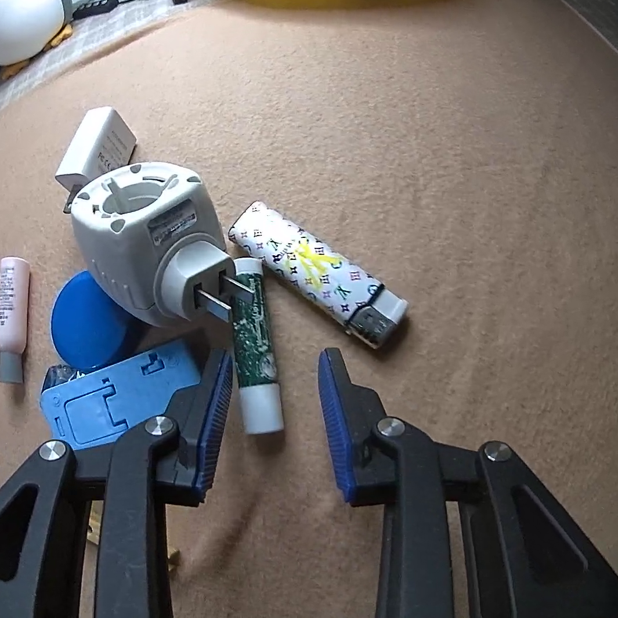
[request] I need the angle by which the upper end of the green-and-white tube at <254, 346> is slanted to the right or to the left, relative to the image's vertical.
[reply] 6° to the left.
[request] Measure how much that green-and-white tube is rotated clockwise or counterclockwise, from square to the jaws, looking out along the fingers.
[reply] 7° counterclockwise.
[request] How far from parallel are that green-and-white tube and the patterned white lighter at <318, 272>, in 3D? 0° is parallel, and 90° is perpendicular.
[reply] 43°.
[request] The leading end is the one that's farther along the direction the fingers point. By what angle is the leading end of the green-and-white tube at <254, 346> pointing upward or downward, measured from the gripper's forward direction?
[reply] 56° upward.
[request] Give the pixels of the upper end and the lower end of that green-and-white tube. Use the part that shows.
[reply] <246, 257> and <263, 435>
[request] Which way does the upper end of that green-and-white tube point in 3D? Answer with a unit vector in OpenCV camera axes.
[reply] [-0.13, -0.97, 0.21]
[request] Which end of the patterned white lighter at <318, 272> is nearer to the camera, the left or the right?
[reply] The right end.
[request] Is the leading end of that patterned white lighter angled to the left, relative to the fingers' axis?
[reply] Yes.
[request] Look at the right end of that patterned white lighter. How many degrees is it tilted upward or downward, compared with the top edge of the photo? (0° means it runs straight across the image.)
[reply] 37° downward.
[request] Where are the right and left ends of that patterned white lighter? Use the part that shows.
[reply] <395, 332> and <240, 214>
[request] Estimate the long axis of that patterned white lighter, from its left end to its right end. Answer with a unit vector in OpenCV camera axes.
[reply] [0.77, 0.62, -0.19]
